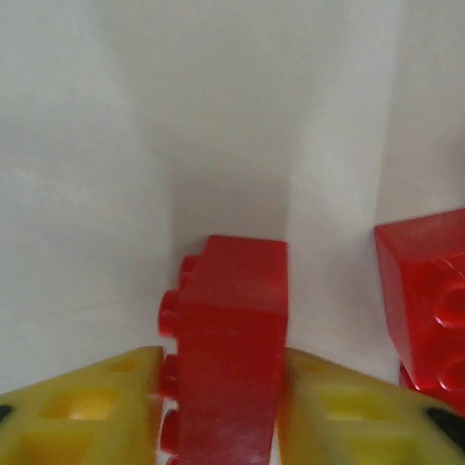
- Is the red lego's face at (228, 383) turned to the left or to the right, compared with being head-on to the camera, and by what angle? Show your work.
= Normal (right, down, forward): (-0.10, 0.40, -0.91)
Result: left by 9°
